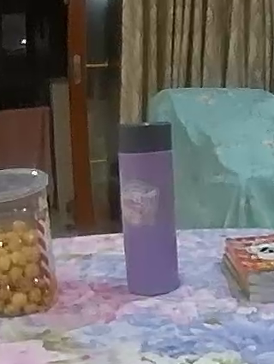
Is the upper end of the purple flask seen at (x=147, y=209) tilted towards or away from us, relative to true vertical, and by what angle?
0 degrees
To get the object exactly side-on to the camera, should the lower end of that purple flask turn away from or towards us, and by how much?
turn it towards us by 10 degrees
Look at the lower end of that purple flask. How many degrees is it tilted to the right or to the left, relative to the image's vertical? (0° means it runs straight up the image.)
to the right by 4 degrees
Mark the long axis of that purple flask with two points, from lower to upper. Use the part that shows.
(x=154, y=296) and (x=142, y=123)
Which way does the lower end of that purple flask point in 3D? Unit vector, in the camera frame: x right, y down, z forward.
[0.07, 0.99, 0.12]
